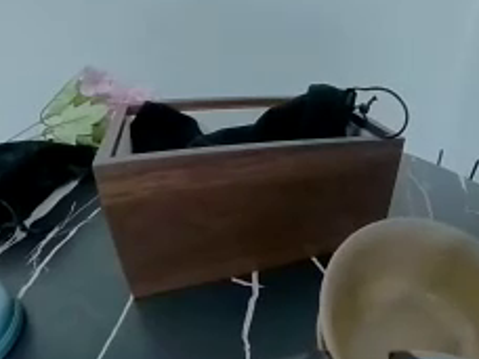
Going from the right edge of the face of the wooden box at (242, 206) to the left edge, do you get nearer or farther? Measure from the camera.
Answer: Nearer
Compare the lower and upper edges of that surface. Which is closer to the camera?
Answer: Upper
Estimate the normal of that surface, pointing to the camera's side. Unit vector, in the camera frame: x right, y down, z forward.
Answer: [0.22, 0.45, -0.87]
